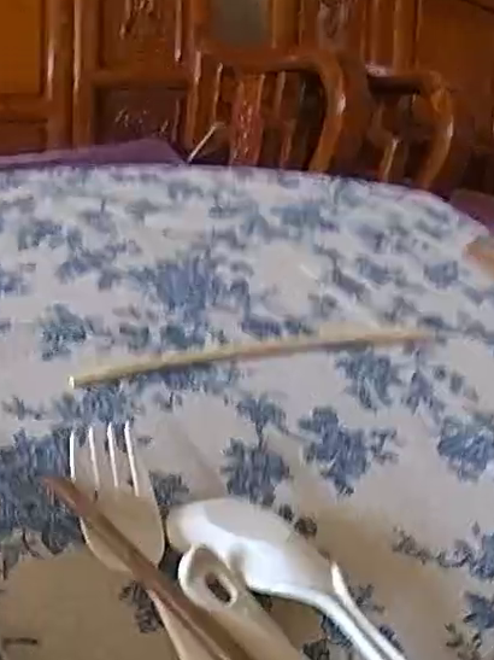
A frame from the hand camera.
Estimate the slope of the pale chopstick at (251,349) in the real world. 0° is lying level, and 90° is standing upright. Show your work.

Ends: right (434,334); left (69,381)
Axis, left to right (right, down, forward): x=0.82, y=-0.10, z=0.56
Up: x=0.15, y=-0.90, z=-0.42
Result: 1°

